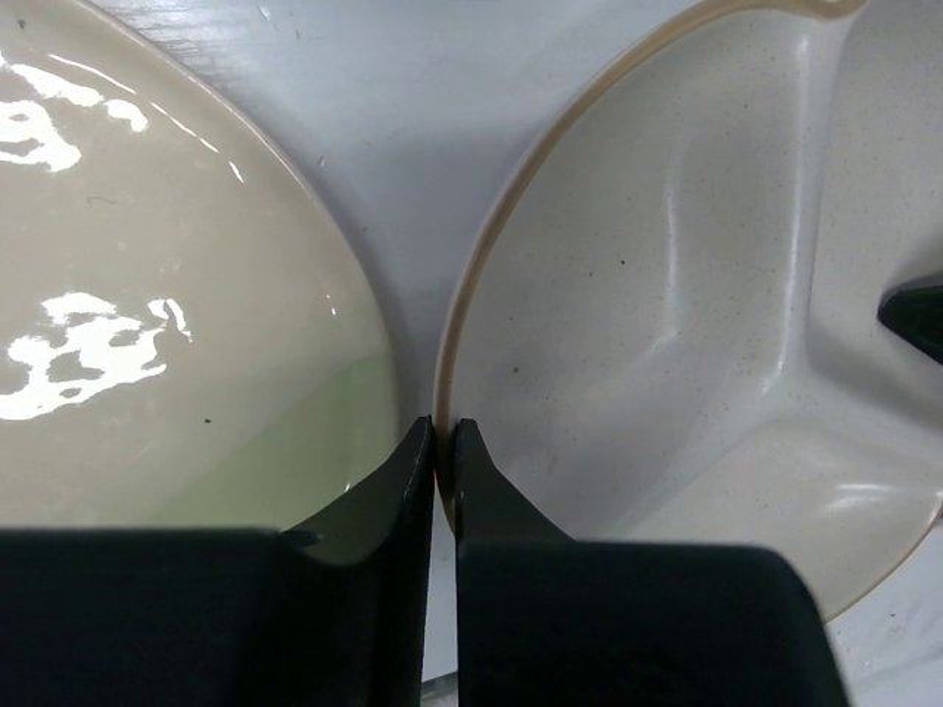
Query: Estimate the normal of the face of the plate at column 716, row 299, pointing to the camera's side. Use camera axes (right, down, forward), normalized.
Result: x=0.25, y=0.30, z=-0.92
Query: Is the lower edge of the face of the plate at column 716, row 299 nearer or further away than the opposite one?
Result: Further away.
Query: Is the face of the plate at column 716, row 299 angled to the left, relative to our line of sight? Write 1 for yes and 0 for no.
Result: 0
